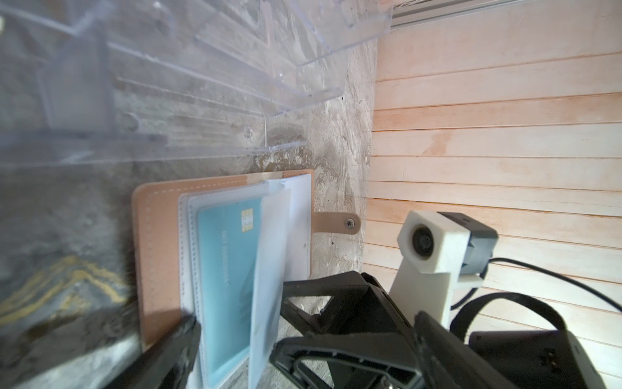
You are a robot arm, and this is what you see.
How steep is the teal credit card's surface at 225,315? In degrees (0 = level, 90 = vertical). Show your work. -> Normal (right, down, forward): x=0.89, y=0.12, z=-0.44
Up: x=0.92, y=0.08, z=-0.39
Result: 4 degrees.
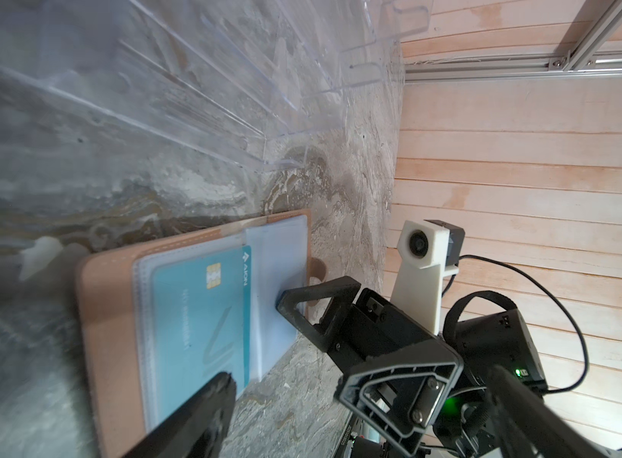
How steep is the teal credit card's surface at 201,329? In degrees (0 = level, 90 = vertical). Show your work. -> Normal (right, down, forward): x=0.86, y=0.11, z=-0.49
Up: x=0.88, y=0.12, z=-0.45
Result: 3 degrees.
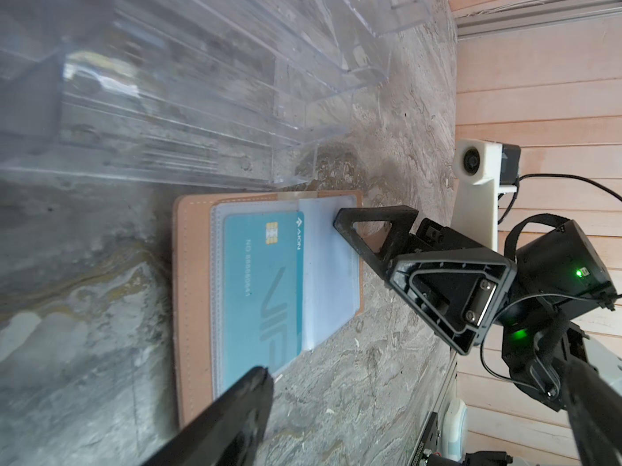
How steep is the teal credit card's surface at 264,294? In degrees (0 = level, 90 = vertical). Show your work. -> Normal (right, down, forward): x=0.77, y=0.05, z=-0.64
Up: x=0.78, y=0.07, z=-0.62
Result: 2 degrees.
